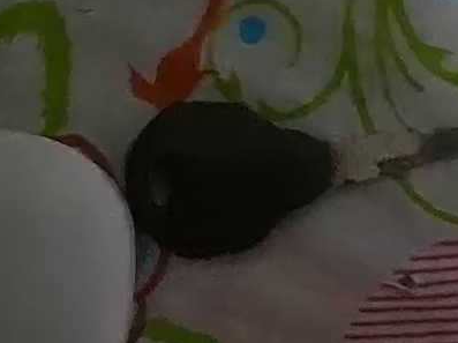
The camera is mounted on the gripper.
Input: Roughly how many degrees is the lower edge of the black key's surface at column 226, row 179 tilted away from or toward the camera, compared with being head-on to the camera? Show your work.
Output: Normal (right, down, forward): (-0.06, 0.04, -1.00)
Result: 3° away from the camera
